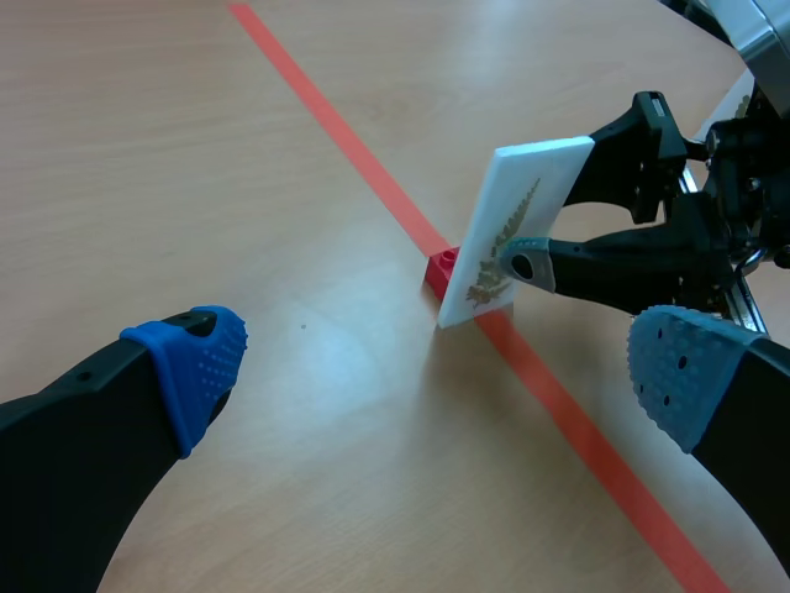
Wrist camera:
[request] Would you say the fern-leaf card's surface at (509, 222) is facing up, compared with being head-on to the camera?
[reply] nope
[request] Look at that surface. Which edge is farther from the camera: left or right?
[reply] the right edge
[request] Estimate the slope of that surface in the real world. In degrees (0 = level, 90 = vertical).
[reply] 84°
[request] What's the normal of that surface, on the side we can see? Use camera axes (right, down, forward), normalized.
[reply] (0.46, 0.71, -0.53)
